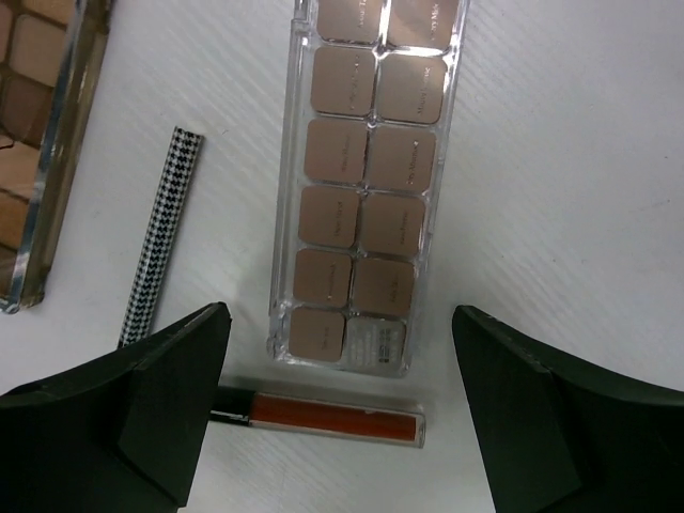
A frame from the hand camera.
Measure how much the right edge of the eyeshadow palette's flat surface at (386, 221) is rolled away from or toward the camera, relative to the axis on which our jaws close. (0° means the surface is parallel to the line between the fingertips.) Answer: 5° toward the camera
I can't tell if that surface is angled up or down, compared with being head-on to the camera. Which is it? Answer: Down
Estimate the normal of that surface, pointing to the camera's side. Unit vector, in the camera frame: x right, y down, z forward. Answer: [-0.10, 0.23, -0.97]
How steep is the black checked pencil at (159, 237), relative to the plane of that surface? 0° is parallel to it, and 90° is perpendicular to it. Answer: 0°
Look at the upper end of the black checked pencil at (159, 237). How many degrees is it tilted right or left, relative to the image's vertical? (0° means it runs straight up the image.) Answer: 15° right
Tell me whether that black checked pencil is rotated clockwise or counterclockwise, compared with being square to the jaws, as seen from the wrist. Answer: Clockwise
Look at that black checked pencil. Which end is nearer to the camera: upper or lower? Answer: The upper end
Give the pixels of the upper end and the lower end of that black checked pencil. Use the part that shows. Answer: (188, 130) and (130, 348)
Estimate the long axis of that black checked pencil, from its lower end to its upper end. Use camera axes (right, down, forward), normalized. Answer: [0.36, -0.90, -0.25]
